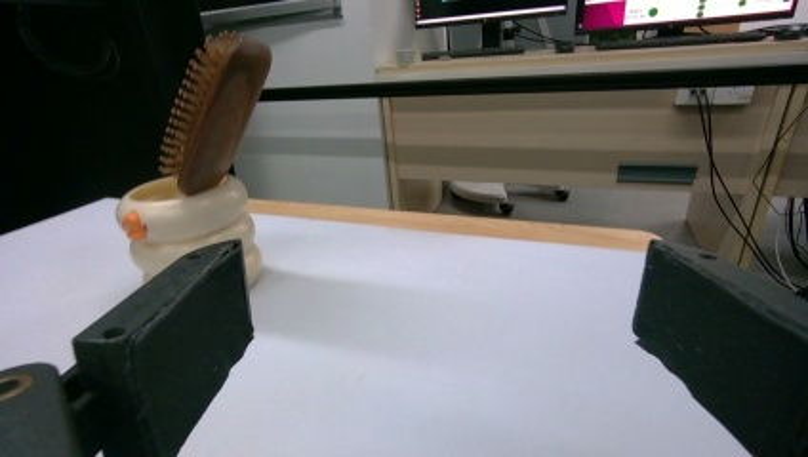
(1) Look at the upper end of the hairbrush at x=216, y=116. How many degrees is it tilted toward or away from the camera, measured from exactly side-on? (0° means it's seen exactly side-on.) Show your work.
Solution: Ends: upper x=245, y=35; lower x=188, y=195
Axis, lower to upper (right, down, forward): x=0.49, y=-0.79, z=-0.36
Result: 20 degrees toward
